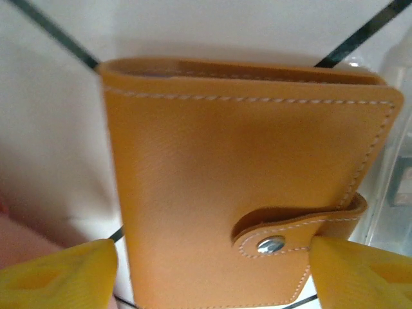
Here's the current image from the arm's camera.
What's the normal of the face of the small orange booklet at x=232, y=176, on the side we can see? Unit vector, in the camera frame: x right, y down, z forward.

x=0.04, y=0.54, z=-0.84

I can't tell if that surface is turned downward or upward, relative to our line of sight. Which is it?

Down

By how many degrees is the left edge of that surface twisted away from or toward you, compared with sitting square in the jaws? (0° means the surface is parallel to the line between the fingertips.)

Toward by 2 degrees

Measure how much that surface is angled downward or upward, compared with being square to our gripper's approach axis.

Down by 7 degrees

